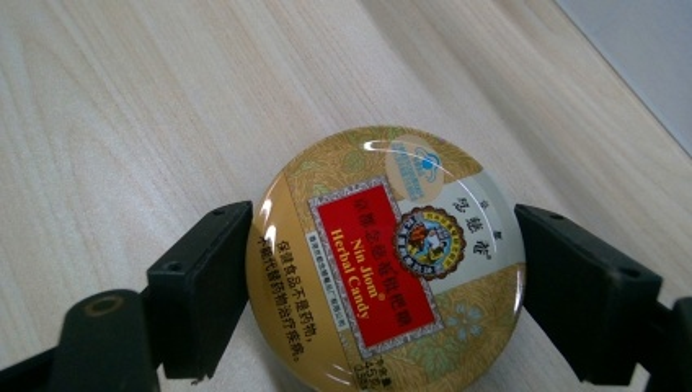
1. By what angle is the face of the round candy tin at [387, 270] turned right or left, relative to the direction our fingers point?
0°
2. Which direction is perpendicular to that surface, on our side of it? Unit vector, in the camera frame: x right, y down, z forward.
x=0.02, y=-0.20, z=-0.98
